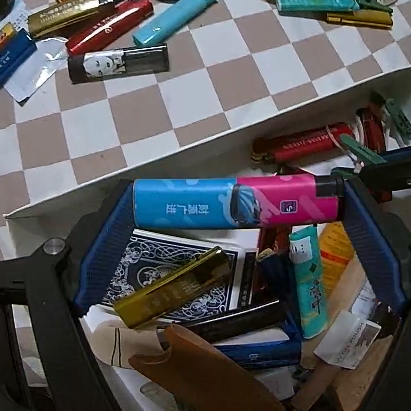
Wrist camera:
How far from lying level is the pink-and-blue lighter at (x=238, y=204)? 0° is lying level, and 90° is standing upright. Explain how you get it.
Ends: right (x=344, y=196); left (x=133, y=204)
Axis, left to right (right, down, forward): [0.99, -0.02, -0.10]
Up: [0.06, -0.02, -1.00]
Result: 10 deg
